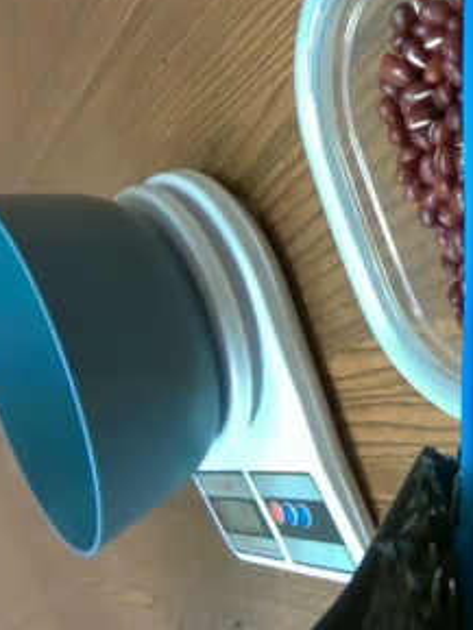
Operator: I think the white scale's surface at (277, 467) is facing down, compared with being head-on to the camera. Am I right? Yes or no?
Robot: yes
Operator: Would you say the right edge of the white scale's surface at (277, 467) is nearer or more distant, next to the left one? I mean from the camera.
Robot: nearer
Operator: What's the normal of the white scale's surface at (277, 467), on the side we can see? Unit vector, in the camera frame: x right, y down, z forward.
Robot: x=-0.82, y=0.37, z=-0.43
